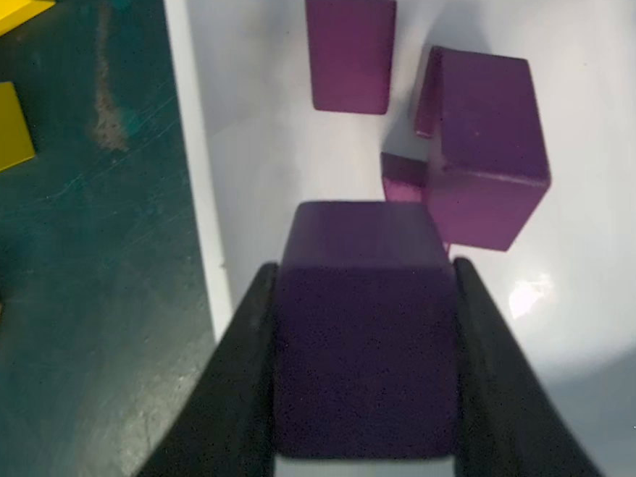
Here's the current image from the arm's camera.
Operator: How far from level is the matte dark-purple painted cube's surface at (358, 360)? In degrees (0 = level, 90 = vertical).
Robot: 9 degrees
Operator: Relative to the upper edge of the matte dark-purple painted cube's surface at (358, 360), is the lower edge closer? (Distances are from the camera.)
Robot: No
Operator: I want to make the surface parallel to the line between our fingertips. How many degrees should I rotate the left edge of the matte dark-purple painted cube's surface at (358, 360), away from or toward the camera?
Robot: Turn it away from the camera by 2 degrees
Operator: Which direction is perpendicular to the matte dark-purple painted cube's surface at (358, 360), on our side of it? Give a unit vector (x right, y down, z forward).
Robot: x=-0.03, y=0.21, z=-0.98
